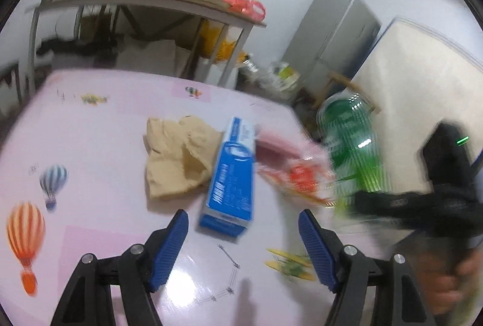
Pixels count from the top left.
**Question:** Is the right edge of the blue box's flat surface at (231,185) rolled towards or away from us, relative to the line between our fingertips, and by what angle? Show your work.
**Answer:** Normal (right, down, forward): (0.37, -0.70, -0.61)
Line between the fingertips: (1.00, 0.01, 0.02)
Result: 21° away from us

